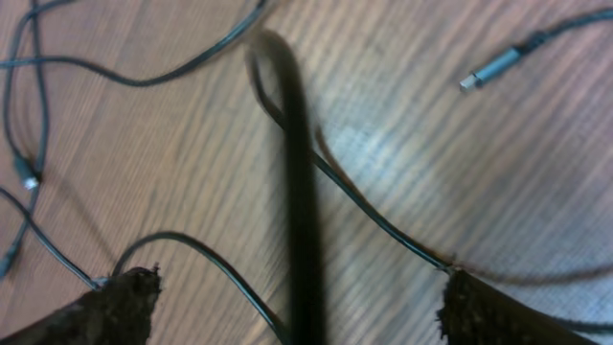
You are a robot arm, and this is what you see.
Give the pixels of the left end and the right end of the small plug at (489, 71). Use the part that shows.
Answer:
(461, 89) and (521, 52)
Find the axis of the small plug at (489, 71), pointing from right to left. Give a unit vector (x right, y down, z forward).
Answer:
x=-0.80, y=0.51, z=0.31
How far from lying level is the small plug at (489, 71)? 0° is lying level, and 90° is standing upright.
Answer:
0°.
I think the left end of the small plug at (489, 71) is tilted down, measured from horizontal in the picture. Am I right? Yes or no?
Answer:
Yes.
